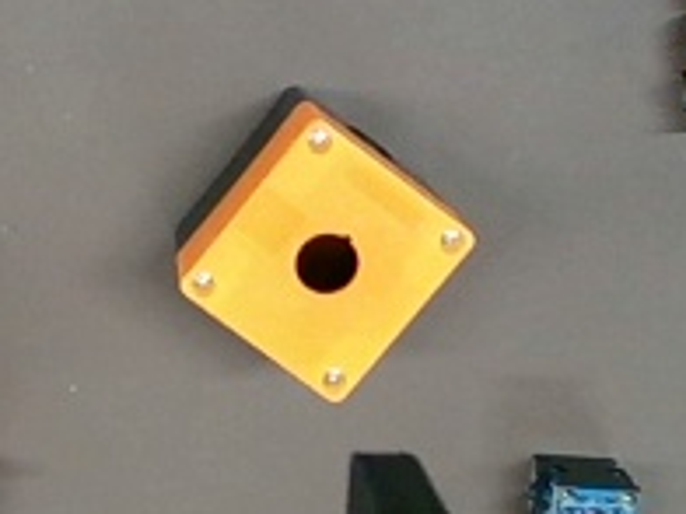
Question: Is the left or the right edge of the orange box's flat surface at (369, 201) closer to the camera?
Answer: left

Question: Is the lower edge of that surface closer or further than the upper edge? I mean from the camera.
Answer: further

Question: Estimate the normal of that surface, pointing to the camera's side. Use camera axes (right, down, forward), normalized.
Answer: x=0.15, y=0.30, z=-0.94

